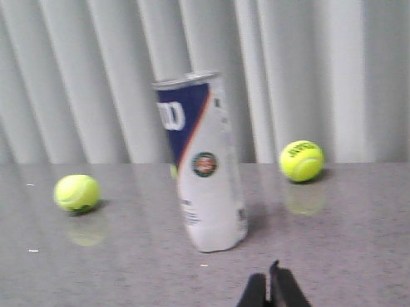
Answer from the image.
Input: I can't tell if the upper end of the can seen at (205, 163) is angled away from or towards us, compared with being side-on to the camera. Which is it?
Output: towards
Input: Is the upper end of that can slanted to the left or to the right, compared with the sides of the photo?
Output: left
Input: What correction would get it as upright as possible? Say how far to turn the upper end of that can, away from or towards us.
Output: turn it 5 degrees away from us
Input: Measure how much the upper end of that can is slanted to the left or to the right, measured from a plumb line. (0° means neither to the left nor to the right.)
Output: 3 degrees right
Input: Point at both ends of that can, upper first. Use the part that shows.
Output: (188, 73) and (220, 250)
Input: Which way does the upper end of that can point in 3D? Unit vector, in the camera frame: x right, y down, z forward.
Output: (-0.16, -0.93, -0.34)
